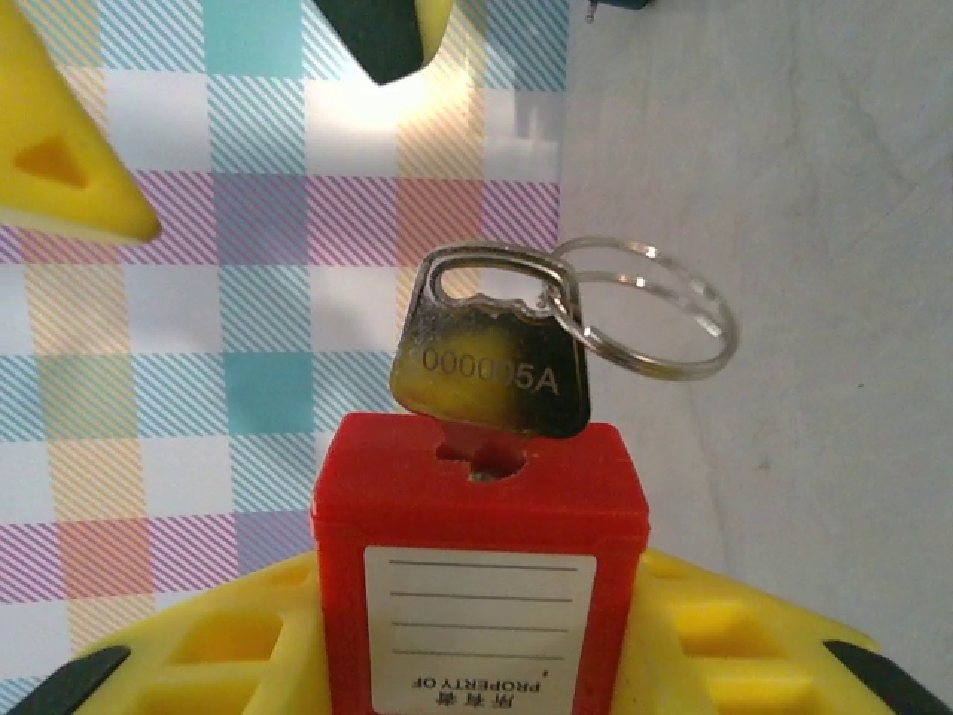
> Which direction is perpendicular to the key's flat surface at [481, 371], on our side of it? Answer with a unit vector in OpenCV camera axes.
[0.00, -0.01, -1.00]
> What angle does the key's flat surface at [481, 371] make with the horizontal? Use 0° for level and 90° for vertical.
80 deg
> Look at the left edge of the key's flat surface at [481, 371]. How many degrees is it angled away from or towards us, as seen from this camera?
0 deg
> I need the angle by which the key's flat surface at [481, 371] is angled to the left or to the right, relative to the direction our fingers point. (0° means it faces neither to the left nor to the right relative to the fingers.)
To the left by 1 deg
